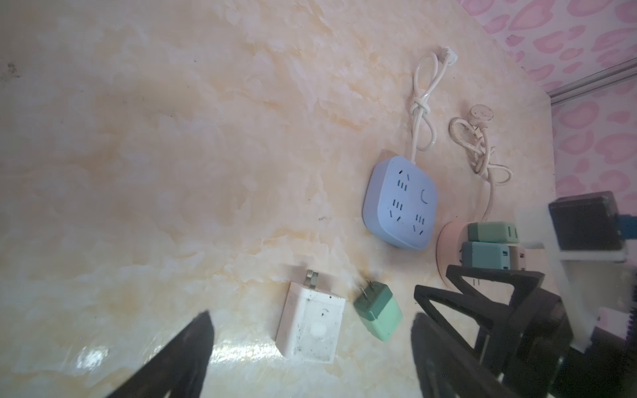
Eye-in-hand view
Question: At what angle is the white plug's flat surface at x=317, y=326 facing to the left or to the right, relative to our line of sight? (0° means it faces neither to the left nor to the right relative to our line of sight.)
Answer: To the right by 30 degrees

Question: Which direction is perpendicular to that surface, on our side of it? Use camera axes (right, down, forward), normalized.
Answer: x=0.47, y=-0.12, z=-0.87

